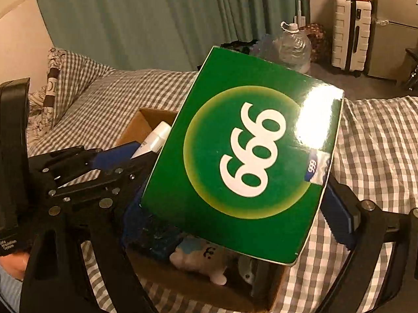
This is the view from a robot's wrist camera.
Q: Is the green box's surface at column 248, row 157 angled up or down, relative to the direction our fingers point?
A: up
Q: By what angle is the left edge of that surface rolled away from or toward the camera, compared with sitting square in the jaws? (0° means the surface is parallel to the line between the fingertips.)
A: toward the camera by 1 degree
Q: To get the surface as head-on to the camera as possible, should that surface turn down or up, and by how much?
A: turn it down by 8 degrees
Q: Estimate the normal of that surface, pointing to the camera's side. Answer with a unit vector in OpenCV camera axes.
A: (-0.12, -0.14, -0.98)
